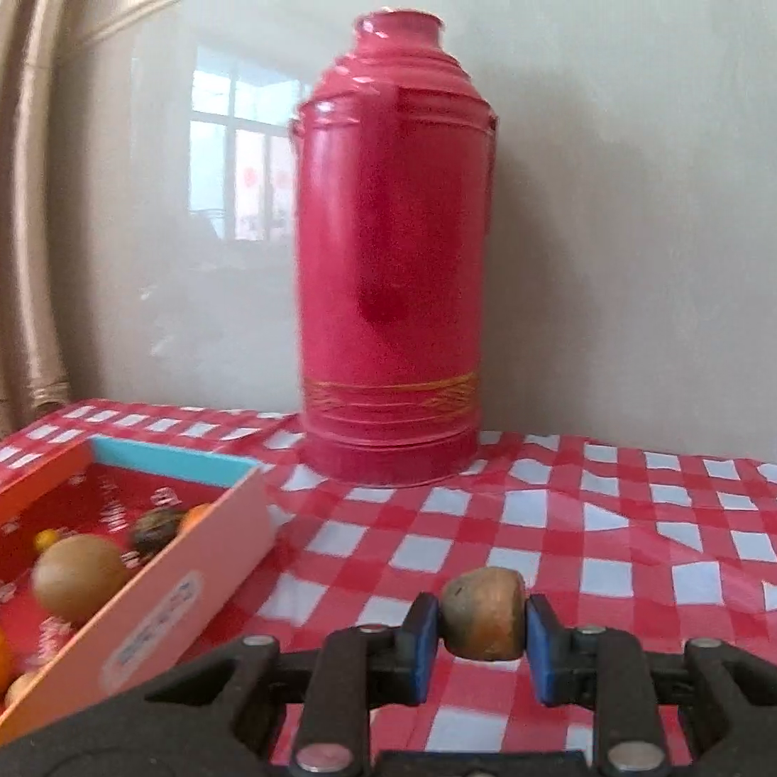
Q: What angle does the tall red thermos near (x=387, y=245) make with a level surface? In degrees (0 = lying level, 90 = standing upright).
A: 88°
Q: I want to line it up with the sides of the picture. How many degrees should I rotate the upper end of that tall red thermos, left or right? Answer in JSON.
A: {"turn": "left", "degrees": 1}
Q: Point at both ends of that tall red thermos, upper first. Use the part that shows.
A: (x=401, y=9) and (x=388, y=488)
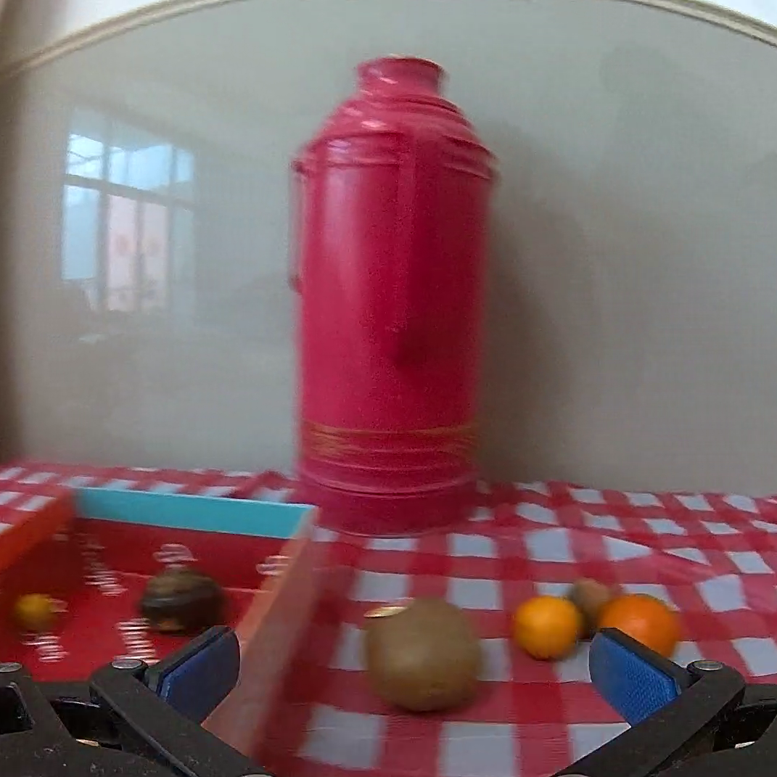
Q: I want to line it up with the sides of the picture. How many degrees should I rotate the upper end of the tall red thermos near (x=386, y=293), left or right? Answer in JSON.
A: {"turn": "right", "degrees": 1}
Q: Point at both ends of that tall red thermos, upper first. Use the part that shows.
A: (x=384, y=56) and (x=391, y=534)
